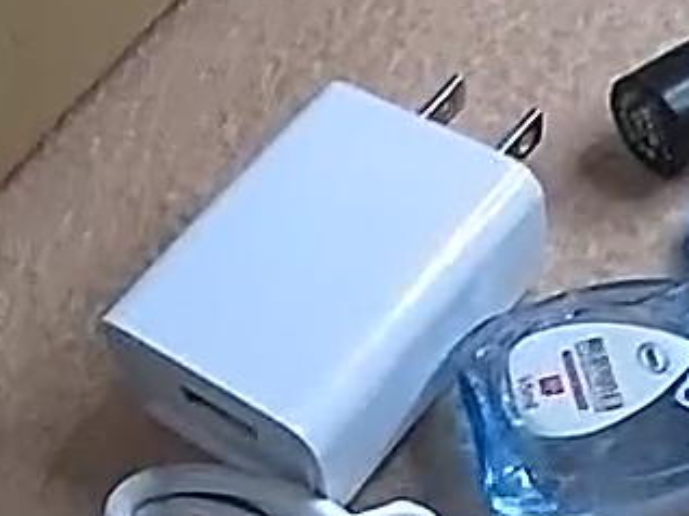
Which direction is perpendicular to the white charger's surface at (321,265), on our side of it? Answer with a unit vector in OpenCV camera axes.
x=-0.10, y=-0.60, z=-0.79
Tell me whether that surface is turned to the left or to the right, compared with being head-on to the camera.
To the left.
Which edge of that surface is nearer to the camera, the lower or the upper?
The lower edge.
